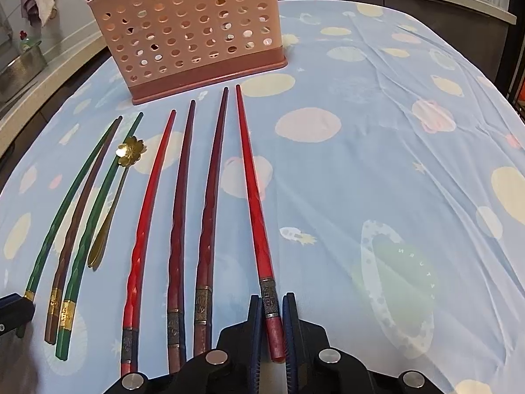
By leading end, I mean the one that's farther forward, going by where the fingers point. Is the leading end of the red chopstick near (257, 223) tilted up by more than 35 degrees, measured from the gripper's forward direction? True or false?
true

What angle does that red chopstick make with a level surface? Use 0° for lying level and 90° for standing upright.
1 degree

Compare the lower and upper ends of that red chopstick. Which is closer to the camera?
lower

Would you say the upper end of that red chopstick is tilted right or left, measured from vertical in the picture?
left

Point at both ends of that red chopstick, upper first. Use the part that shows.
(238, 84) and (280, 361)

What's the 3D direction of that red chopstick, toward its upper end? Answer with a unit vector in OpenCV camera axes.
x=-0.13, y=-0.75, z=0.64

